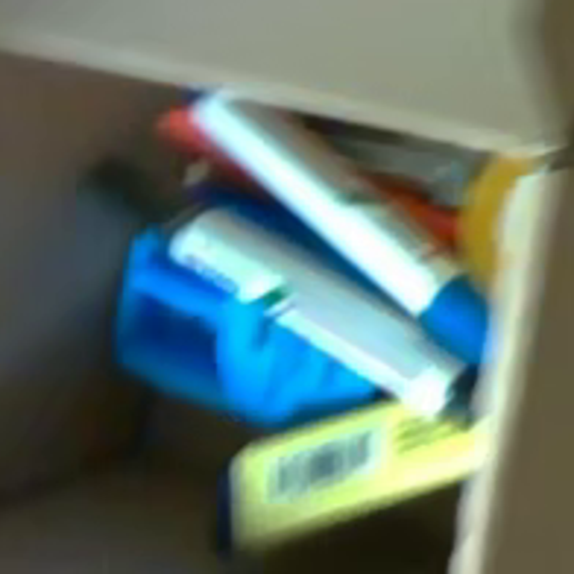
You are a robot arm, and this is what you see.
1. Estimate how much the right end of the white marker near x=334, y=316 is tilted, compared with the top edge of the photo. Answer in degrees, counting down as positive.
33
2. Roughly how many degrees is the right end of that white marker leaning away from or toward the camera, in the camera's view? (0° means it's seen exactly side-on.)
toward by 36 degrees
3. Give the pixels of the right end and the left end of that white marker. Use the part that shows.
x=469, y=405 and x=187, y=219
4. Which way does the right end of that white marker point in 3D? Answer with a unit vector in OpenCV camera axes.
(0.62, 0.49, -0.62)
